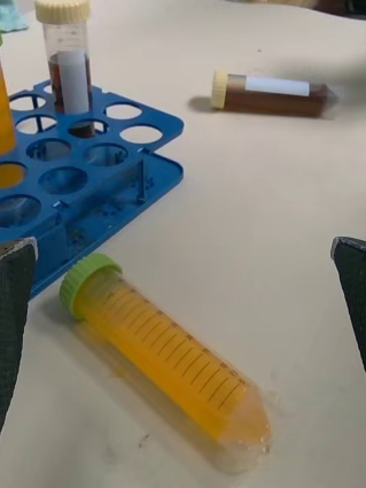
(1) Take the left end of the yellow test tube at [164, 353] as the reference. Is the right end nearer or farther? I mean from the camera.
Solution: Nearer
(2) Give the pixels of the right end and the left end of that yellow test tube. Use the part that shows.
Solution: [268, 448] and [72, 268]
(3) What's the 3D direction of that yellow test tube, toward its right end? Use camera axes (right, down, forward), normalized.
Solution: [0.74, 0.54, -0.40]
